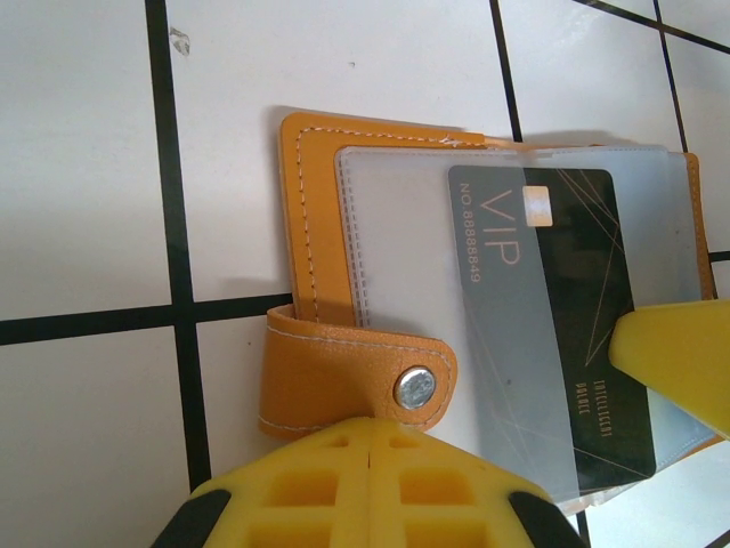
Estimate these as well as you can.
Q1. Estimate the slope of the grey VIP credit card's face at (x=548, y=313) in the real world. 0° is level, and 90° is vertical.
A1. 7°

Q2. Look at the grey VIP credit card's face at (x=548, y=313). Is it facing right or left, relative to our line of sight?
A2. Right

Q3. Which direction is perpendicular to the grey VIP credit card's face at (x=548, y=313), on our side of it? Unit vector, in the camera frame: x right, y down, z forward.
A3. x=0.37, y=-0.13, z=-0.92

